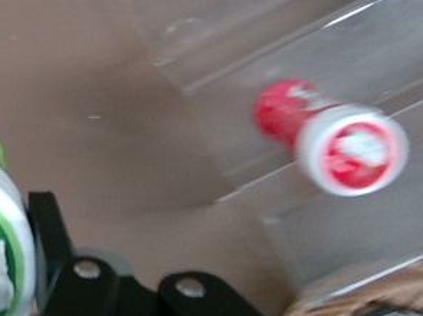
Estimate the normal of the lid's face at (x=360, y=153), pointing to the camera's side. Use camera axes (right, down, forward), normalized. [0.38, 0.39, -0.84]
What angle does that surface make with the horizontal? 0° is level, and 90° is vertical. 1 degree
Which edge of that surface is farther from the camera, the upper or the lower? The lower edge
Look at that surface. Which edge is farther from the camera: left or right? The right edge
